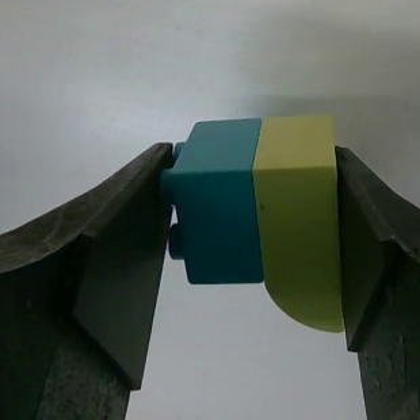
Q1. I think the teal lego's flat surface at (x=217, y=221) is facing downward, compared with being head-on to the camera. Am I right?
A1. yes

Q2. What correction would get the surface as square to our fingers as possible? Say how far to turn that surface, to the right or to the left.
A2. turn it to the right by 9°

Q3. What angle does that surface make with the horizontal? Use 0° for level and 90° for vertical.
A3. 3°

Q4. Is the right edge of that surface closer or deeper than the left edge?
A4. closer

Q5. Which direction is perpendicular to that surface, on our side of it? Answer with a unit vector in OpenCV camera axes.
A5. x=-0.24, y=0.52, z=-0.82

